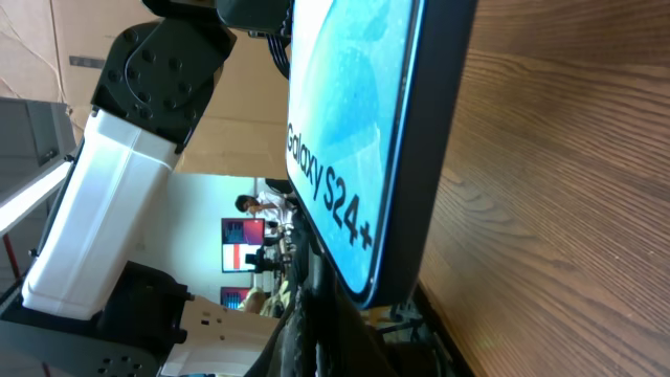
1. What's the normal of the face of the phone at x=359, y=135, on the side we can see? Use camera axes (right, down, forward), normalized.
(-0.94, -0.02, -0.34)
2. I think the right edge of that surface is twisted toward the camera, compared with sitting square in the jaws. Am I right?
Yep
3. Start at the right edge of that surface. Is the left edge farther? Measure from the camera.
Yep
